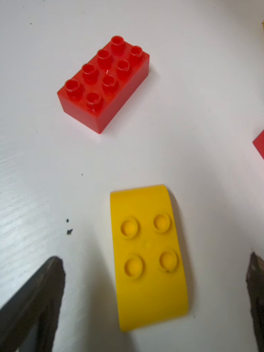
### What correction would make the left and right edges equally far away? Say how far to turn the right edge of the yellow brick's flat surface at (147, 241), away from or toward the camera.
turn it 5° toward the camera

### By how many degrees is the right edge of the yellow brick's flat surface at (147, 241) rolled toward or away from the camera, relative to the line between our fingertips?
6° away

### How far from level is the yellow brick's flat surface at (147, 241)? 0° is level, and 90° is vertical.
2°

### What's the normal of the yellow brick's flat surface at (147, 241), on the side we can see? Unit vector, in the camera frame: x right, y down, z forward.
(0.02, -0.34, -0.94)

